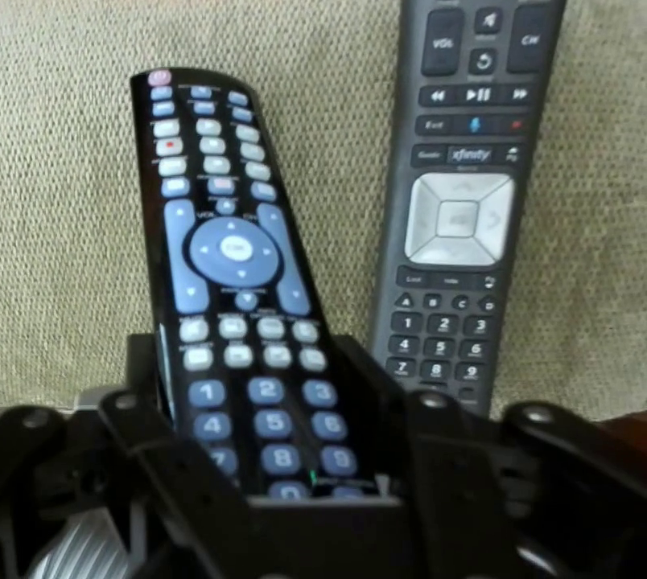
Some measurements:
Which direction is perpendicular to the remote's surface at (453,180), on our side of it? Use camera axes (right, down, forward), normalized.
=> x=0.04, y=0.31, z=-0.95
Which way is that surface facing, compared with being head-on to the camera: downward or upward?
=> downward
